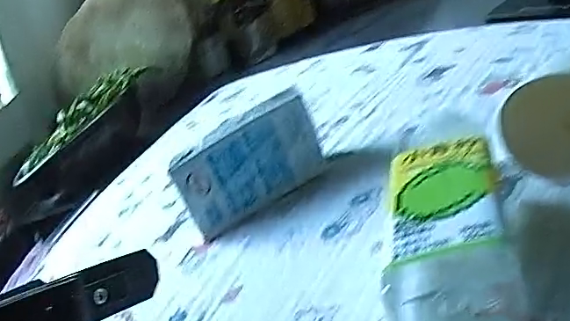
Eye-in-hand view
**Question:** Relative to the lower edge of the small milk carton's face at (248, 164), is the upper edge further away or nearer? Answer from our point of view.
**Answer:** Nearer.

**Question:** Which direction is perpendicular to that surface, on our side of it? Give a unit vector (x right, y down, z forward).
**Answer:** x=0.15, y=0.28, z=-0.95

